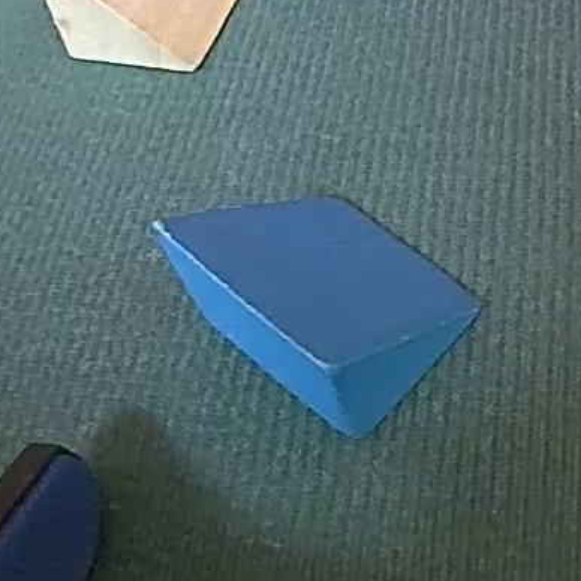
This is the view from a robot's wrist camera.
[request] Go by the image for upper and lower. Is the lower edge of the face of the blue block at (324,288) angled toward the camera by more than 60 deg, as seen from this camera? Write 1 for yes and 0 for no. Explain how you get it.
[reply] Normal (right, down, forward): x=0.11, y=-0.76, z=-0.64
Result: 0
